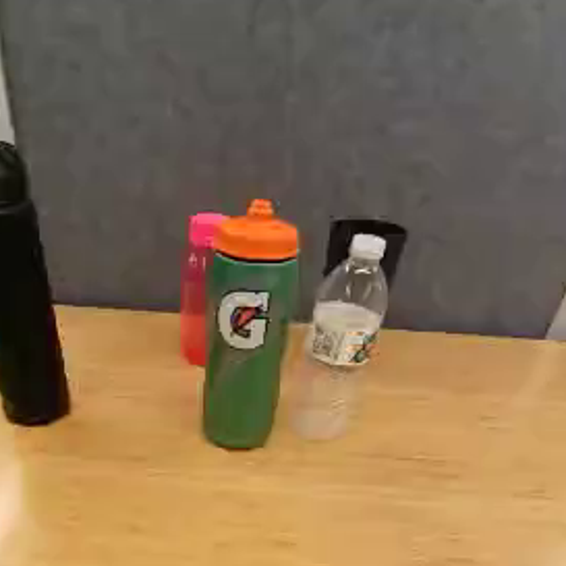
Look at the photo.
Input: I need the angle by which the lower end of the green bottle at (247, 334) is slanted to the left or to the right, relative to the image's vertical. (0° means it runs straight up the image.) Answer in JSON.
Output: {"direction": "left", "degrees": 6}
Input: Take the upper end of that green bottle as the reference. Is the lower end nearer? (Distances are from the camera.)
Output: No
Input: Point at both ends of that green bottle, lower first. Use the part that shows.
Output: (235, 449) and (262, 201)
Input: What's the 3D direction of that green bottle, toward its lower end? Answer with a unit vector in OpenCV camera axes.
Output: [-0.12, 0.95, 0.28]
